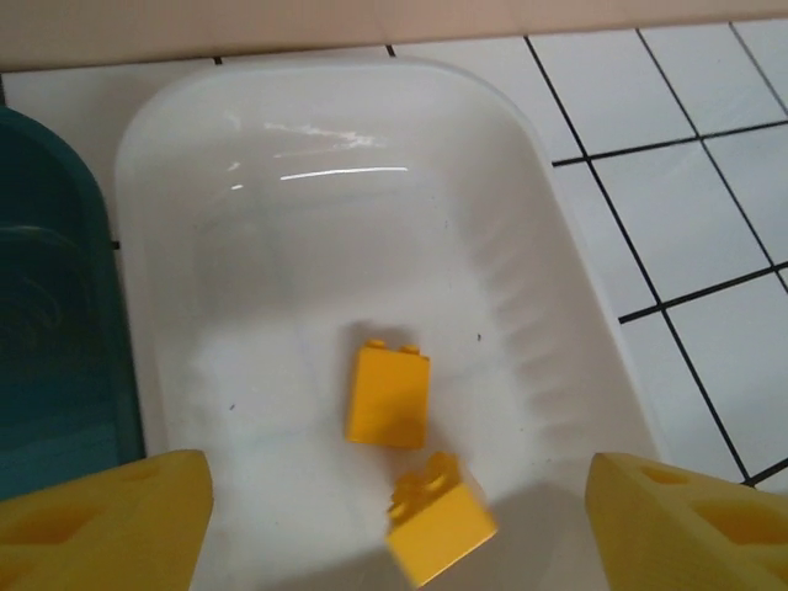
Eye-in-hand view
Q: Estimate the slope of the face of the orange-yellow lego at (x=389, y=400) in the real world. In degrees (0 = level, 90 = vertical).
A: 3 deg
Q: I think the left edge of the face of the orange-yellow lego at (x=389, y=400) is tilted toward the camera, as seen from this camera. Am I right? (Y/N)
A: Y
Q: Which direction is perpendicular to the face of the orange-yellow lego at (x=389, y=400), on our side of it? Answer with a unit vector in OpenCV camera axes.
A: (0.26, -0.29, -0.92)
